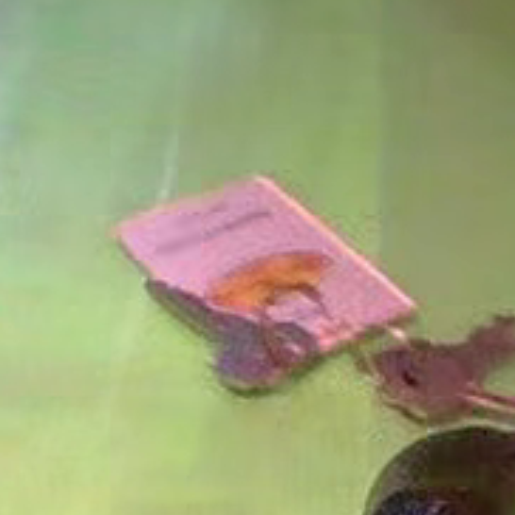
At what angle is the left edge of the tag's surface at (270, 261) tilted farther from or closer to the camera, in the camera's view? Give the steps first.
Normal (right, down, forward): [-0.08, -0.77, -0.64]
Result: 6 deg farther
